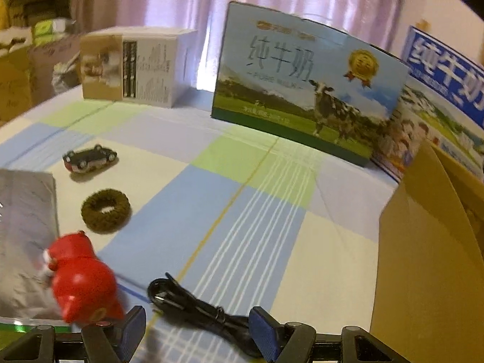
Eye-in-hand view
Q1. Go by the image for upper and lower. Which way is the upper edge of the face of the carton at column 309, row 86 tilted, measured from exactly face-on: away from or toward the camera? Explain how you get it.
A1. Normal (right, down, forward): x=-0.17, y=0.55, z=-0.82
Result: Toward the camera.

